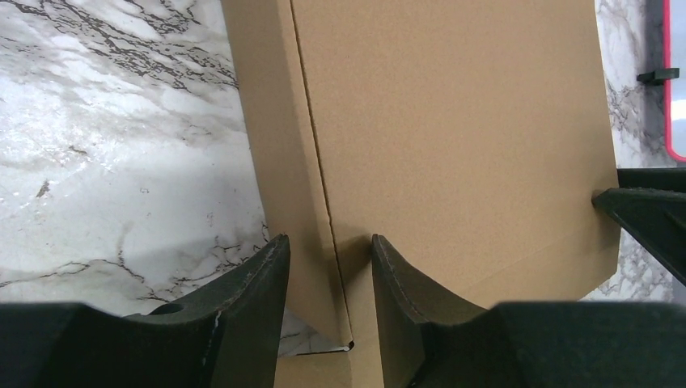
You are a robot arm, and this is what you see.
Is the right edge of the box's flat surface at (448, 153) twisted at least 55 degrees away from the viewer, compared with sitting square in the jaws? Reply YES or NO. NO
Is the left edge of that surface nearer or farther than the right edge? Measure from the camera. nearer
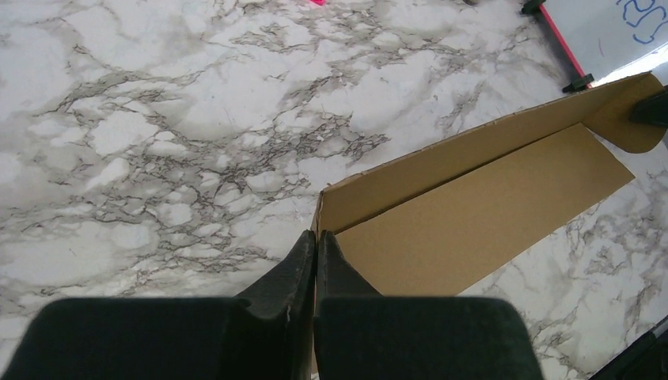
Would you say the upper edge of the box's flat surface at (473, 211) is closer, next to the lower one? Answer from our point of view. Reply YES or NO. NO
